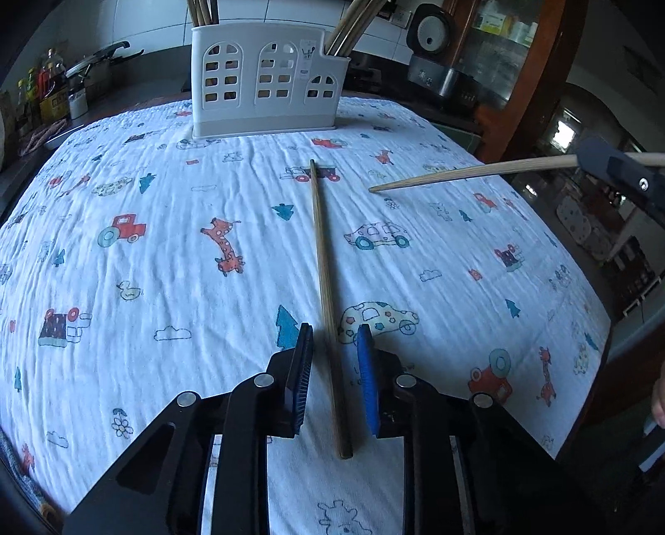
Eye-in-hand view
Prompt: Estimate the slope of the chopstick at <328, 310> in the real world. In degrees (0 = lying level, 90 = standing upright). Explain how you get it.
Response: Ends: upper <313, 159>; lower <345, 459>
Axis, lower to upper (right, down, forward): (-0.10, -0.79, 0.60)
Up: (0.19, -0.63, -0.76)
Result: 1 degree

